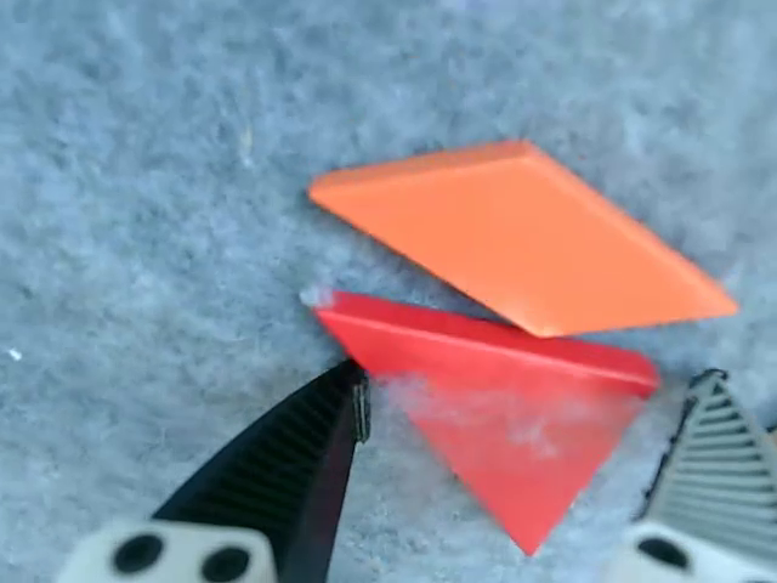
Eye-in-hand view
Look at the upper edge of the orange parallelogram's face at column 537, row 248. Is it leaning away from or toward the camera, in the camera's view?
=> Toward
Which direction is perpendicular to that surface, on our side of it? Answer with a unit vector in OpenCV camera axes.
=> x=-0.02, y=0.51, z=-0.86
